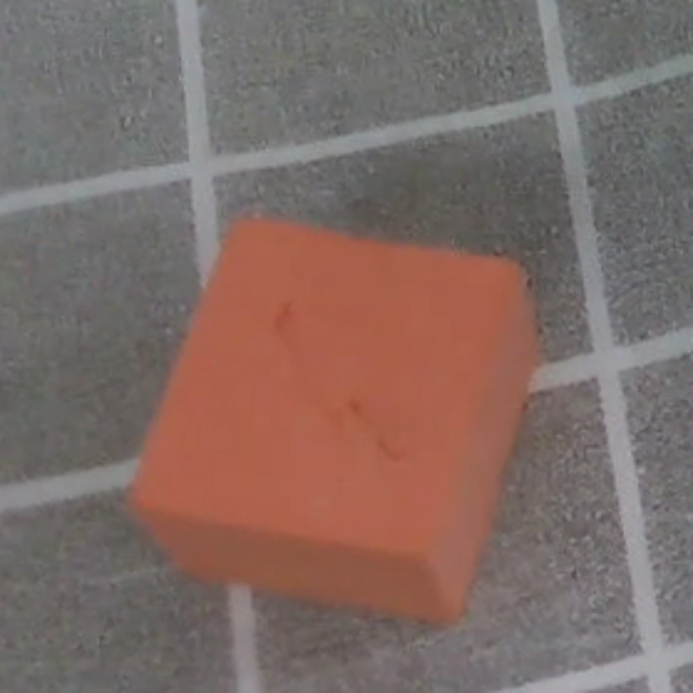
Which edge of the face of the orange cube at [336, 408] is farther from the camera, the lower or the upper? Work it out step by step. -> Normal (right, down, forward): [-0.11, -0.33, -0.94]
Result: Upper
